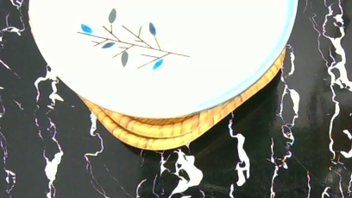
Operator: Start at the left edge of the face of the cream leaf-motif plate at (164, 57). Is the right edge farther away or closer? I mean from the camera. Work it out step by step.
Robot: Normal (right, down, forward): x=-0.26, y=-0.48, z=-0.84
Result: Closer
